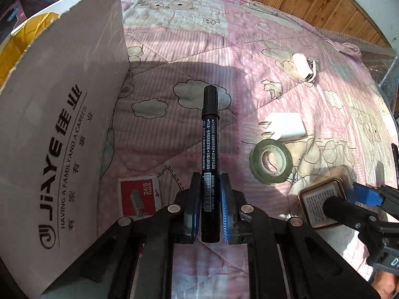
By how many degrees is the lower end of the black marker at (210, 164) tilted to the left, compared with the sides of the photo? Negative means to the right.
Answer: 0
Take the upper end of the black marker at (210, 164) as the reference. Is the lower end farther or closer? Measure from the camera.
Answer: Closer
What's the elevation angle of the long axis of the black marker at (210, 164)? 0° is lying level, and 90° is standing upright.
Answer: 1°
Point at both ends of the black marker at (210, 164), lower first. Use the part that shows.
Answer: (210, 242) and (210, 85)
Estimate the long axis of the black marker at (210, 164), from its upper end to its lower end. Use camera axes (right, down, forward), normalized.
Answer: [-0.02, 0.95, -0.30]
